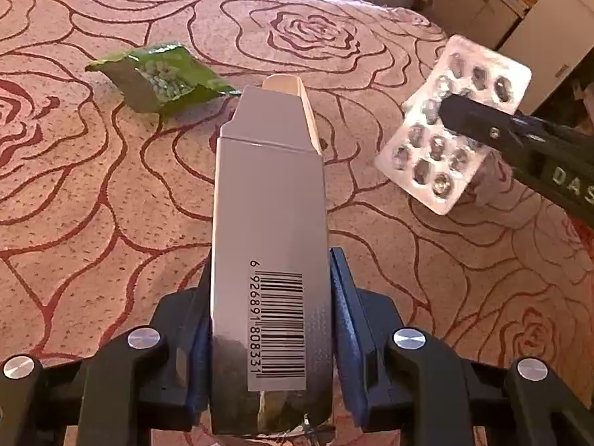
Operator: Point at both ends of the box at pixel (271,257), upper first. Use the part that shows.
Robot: (269,74) and (274,438)
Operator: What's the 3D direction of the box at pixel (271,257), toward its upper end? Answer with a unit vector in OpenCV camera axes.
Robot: x=-0.04, y=-0.94, z=0.33
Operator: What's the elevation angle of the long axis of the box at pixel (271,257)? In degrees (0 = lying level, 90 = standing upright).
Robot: 10°
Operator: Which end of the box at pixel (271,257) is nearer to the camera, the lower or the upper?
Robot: The lower end
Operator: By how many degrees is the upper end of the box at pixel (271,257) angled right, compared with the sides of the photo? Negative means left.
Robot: -1
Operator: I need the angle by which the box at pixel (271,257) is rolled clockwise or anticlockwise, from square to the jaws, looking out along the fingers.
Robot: Anticlockwise by 1°
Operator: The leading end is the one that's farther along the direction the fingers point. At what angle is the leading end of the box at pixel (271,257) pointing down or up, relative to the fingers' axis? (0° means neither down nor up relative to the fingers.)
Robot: Up by 47°
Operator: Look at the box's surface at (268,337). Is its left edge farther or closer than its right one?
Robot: Closer
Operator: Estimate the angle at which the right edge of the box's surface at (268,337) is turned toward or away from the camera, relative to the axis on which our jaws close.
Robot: Away from the camera by 15°
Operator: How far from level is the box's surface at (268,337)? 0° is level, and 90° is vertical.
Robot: 14°
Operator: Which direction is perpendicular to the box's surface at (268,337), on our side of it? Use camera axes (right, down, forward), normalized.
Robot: x=0.33, y=-0.27, z=-0.90
